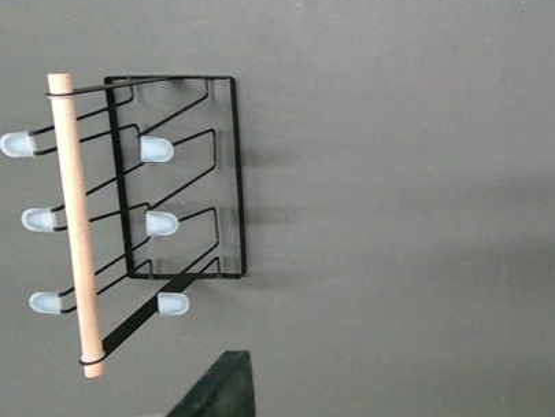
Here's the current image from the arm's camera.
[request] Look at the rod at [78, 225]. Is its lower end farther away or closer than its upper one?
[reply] farther away
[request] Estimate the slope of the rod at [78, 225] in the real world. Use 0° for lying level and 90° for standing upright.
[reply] 5°
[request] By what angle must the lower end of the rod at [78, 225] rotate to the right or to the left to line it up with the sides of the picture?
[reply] turn it 7° left
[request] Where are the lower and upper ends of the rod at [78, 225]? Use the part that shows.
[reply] [97, 376] and [60, 74]
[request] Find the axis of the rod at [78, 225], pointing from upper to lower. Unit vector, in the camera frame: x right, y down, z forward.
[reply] [0.07, 0.98, 0.19]
